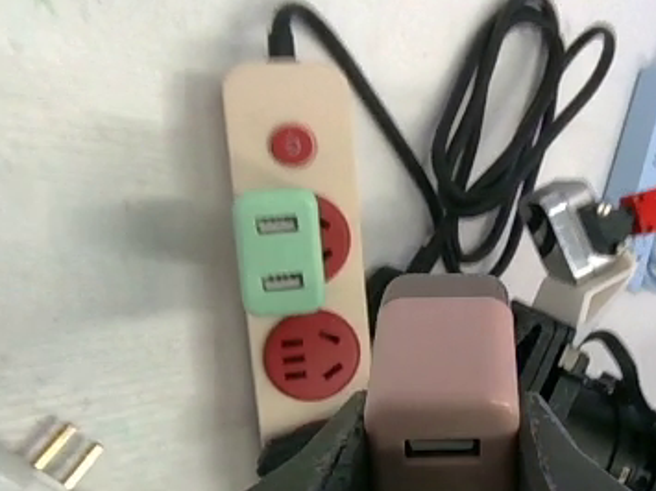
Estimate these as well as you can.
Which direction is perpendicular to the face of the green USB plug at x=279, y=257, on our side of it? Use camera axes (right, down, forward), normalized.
x=0.11, y=0.11, z=-0.99
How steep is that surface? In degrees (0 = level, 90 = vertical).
33 degrees
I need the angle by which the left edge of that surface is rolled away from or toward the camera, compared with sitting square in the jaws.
18 degrees toward the camera
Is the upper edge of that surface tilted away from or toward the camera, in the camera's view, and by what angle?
7 degrees toward the camera
